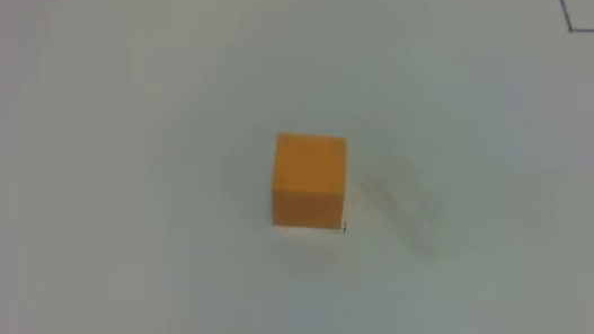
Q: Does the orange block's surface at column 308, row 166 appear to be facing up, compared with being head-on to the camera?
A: yes
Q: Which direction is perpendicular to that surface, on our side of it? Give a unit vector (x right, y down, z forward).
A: (0.00, -0.58, -0.81)
